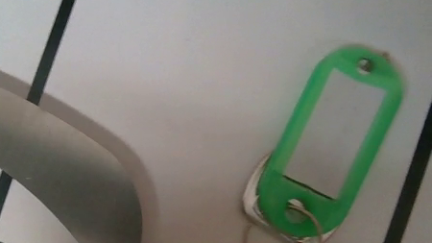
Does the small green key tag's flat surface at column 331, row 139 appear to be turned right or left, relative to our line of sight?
Right
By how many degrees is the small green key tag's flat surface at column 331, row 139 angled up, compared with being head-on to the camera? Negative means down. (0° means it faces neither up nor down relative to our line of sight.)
15
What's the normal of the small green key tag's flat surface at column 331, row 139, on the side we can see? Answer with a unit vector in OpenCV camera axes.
(0.10, -0.29, -0.95)
